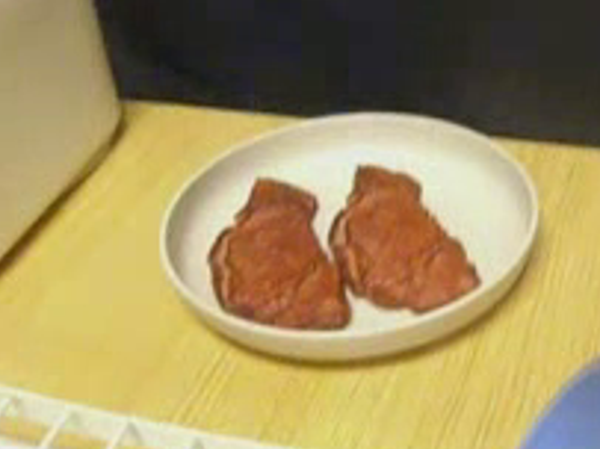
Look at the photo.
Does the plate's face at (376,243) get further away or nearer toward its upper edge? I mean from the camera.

Further away.

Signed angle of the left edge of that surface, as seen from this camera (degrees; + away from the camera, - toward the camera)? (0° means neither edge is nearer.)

10

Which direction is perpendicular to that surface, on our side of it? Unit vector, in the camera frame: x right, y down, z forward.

[-0.15, -0.78, -0.61]

